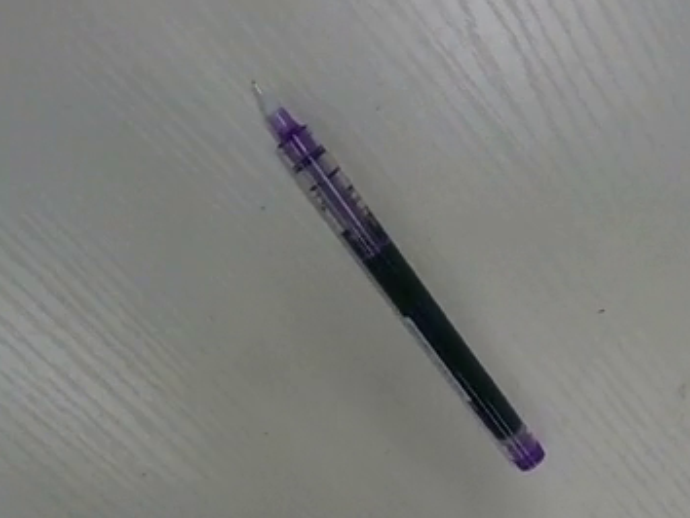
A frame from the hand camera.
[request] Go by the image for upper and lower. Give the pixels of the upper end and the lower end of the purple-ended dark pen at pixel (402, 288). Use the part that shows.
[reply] (252, 84) and (534, 467)
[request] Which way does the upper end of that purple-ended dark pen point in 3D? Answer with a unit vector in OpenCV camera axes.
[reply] [-0.61, -0.79, -0.10]
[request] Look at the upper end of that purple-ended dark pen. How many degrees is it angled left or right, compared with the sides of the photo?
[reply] left by 36 degrees
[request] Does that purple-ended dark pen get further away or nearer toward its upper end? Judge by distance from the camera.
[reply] nearer
